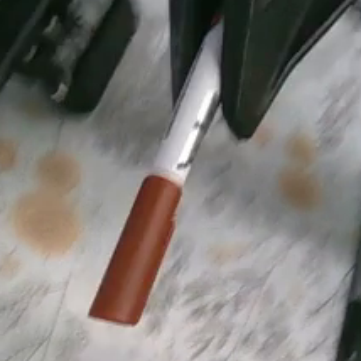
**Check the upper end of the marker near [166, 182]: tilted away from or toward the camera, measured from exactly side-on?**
Away.

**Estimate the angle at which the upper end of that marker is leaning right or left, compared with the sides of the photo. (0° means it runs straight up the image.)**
21 degrees right.

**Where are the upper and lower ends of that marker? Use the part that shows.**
[224, 28] and [112, 325]

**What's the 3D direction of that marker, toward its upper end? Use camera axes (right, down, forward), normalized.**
x=0.32, y=-0.84, z=0.44

